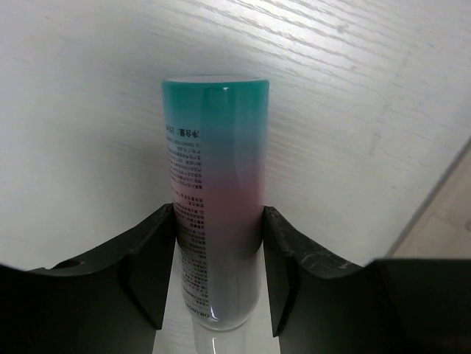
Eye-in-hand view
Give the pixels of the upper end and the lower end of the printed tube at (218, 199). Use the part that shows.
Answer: (212, 76) and (224, 330)
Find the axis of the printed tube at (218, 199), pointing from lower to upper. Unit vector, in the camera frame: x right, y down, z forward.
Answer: [-0.02, -0.93, -0.37]
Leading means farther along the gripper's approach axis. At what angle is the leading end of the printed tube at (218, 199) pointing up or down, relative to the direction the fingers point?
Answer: 62 degrees up
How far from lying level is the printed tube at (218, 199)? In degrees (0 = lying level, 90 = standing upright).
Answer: 2 degrees
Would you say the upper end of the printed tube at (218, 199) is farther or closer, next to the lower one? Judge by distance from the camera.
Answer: closer
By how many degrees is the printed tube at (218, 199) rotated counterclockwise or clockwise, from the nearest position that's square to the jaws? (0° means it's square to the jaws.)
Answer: 2 degrees counterclockwise
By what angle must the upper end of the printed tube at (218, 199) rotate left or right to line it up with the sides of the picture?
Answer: turn it 3 degrees right
